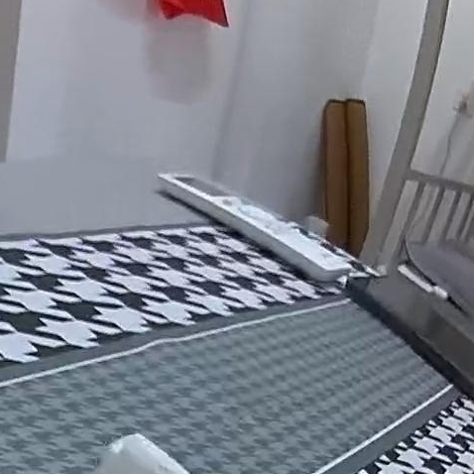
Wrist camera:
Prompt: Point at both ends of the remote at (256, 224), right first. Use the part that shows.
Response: (348, 281) and (160, 174)

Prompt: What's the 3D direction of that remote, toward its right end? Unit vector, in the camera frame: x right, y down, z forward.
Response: (0.76, 0.41, -0.50)

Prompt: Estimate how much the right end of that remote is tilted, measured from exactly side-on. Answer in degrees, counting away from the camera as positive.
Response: -30

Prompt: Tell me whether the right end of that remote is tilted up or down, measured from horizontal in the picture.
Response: down

